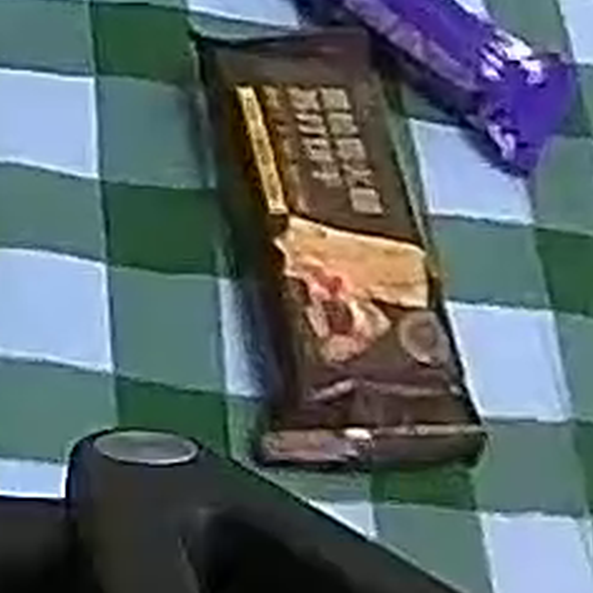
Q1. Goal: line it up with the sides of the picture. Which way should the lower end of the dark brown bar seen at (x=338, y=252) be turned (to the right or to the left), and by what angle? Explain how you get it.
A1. Ends: lower (x=374, y=493); upper (x=290, y=13)
Result: turn it 10° to the left

